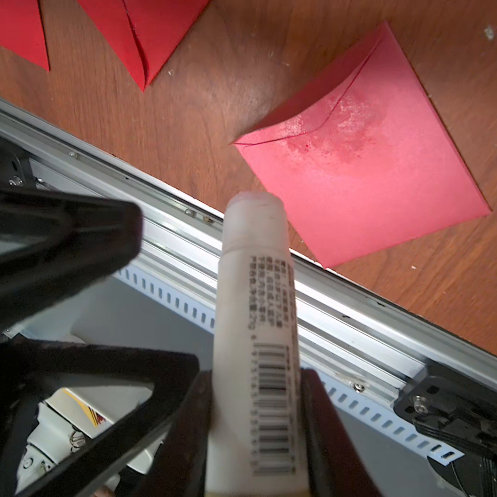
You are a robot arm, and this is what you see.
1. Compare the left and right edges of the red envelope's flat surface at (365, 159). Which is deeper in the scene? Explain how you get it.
Normal (right, down, forward): x=-0.42, y=0.61, z=-0.67
Result: The left edge
